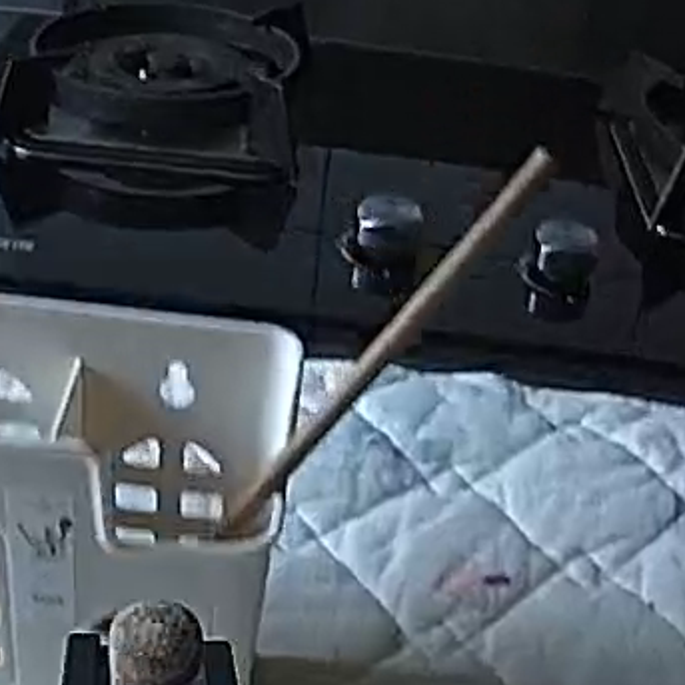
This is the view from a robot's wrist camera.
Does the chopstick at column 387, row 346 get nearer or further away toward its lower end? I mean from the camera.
Further away
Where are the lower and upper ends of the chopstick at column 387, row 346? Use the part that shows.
column 219, row 537 and column 549, row 152
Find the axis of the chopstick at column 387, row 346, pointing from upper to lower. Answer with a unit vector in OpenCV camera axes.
[-0.63, 0.74, 0.26]
